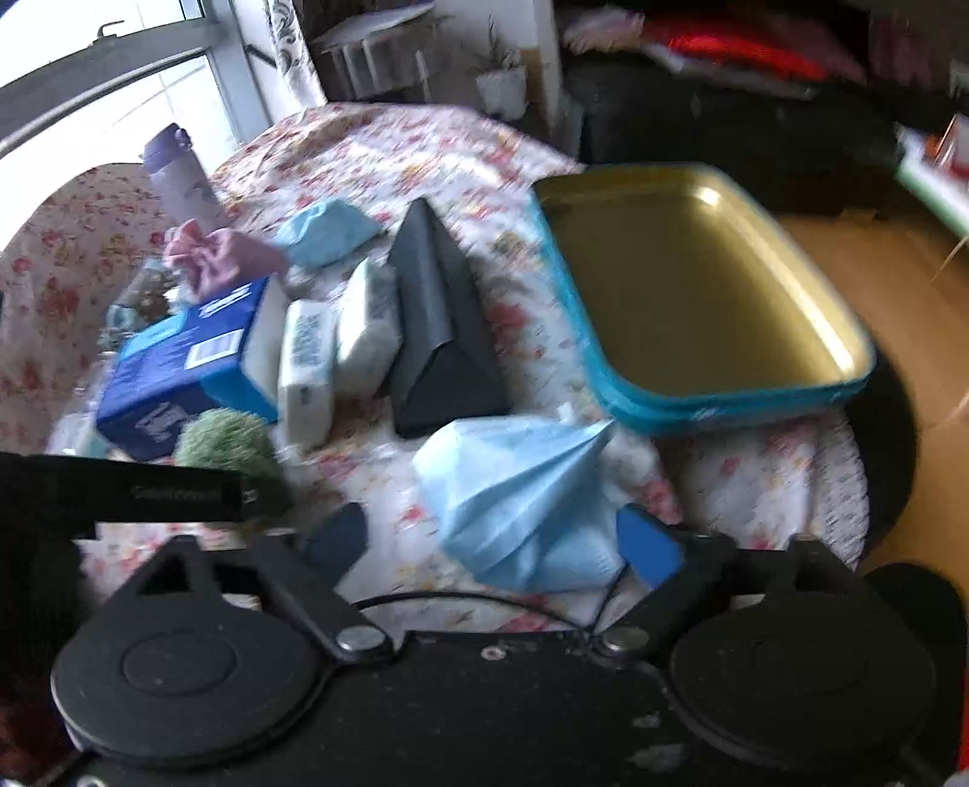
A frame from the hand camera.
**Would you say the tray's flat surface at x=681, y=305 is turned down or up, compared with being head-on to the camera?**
Up.

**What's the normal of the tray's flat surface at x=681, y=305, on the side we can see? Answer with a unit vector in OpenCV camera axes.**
[-0.11, -0.61, -0.78]

